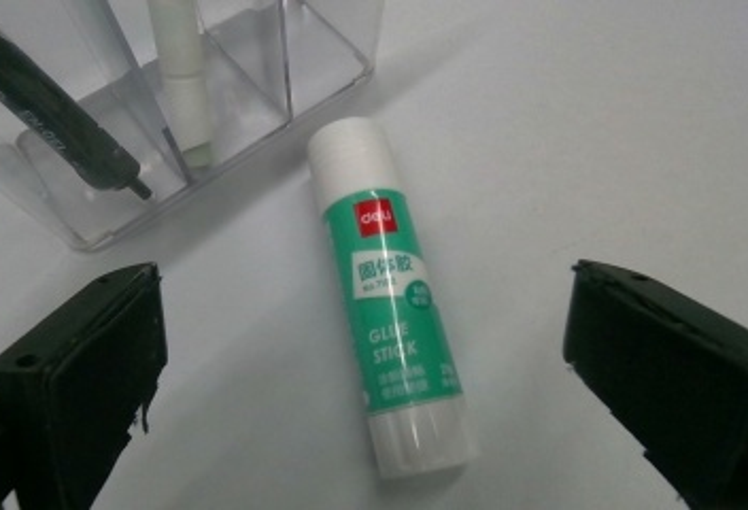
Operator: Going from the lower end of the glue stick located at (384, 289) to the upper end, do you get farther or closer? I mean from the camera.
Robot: Farther.
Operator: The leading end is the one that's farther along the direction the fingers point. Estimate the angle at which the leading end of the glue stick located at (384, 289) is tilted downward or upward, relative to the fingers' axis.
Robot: 50° upward.
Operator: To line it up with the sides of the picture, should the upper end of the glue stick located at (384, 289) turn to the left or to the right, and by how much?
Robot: Turn it 15° to the right.
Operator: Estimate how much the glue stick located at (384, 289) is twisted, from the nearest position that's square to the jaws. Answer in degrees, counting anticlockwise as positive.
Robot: 15
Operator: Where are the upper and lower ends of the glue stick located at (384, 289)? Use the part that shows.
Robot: (338, 120) and (433, 471)
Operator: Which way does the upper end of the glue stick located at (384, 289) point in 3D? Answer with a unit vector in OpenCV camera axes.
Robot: x=-0.24, y=-0.90, z=0.35
